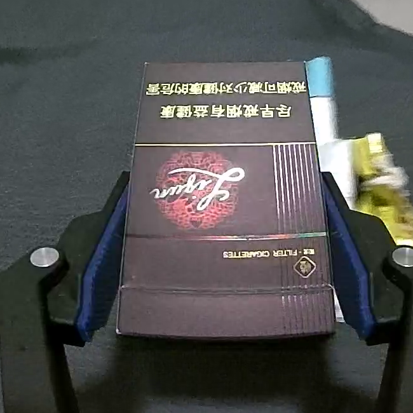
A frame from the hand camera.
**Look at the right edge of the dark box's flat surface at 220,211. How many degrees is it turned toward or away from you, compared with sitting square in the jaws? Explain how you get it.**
Normal (right, down, forward): (-0.07, -0.34, -0.94)
Line between the fingertips: (1.00, 0.01, -0.04)
Result: toward by 2°

